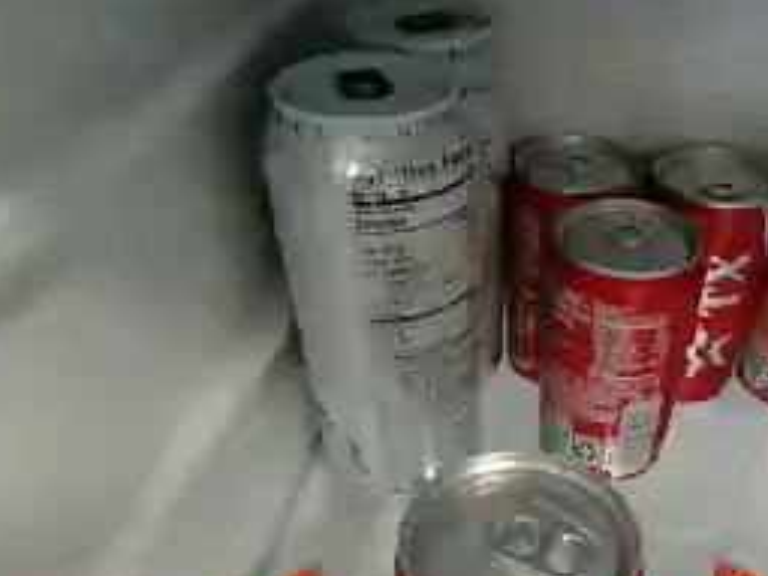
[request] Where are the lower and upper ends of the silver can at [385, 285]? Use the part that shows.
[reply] [408, 487] and [359, 53]
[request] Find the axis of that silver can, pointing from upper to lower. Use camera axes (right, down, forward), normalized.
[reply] x=0.08, y=0.87, z=0.48
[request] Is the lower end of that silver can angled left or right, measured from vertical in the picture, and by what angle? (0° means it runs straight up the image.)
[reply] Right by 6 degrees
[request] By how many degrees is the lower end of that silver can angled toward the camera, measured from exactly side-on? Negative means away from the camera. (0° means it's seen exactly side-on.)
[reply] -31
